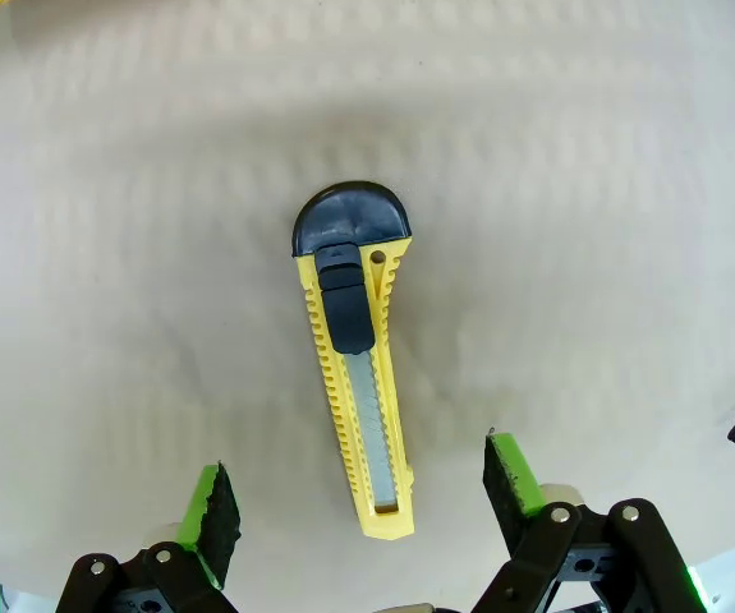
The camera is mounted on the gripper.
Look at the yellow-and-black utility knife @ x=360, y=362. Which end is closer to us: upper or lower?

The upper end

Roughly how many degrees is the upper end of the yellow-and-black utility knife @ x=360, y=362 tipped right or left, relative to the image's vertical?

Left by 7°

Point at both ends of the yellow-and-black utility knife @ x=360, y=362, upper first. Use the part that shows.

x=338, y=183 and x=379, y=540

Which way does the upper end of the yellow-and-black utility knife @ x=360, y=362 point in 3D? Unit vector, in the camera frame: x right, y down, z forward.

[-0.10, -0.92, -0.38]

